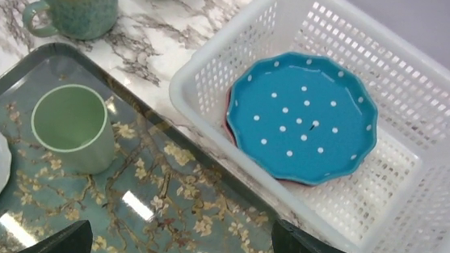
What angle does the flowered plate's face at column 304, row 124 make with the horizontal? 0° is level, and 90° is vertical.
5°

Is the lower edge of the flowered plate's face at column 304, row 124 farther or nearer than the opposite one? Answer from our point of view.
nearer

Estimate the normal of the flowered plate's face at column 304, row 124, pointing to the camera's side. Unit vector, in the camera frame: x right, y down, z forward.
[0.04, -0.49, -0.87]

